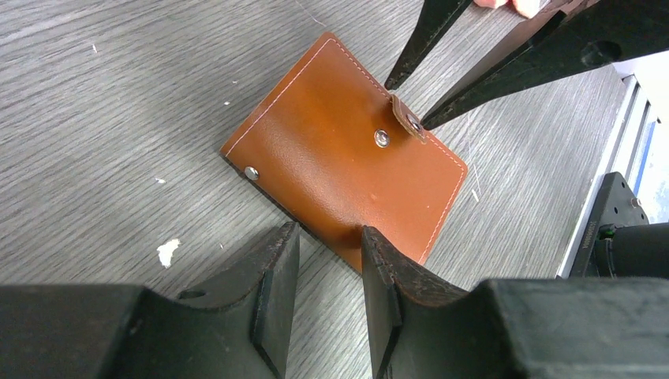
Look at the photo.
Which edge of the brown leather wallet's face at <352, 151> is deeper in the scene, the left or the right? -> Right
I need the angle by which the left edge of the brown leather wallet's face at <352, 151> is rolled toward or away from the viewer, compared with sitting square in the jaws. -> 25 degrees toward
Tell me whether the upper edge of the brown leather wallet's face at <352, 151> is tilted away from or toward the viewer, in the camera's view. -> Away
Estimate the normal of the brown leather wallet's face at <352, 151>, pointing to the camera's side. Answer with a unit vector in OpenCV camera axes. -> x=0.43, y=-0.12, z=-0.90
